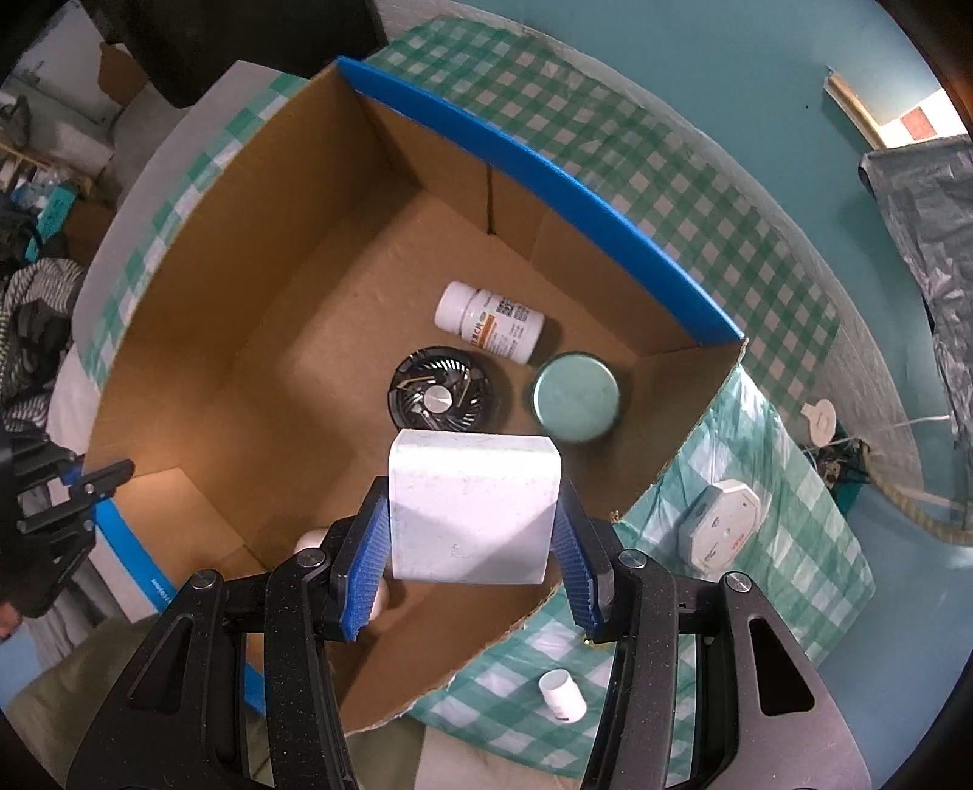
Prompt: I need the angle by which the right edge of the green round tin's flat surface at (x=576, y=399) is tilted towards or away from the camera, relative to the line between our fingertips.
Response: 4° towards the camera.

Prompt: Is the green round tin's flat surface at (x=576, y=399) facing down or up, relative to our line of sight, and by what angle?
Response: 2° down.

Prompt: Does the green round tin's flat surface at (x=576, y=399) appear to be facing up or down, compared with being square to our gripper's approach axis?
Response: Up.

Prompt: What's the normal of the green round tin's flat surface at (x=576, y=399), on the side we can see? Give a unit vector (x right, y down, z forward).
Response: [-0.03, 0.02, -1.00]

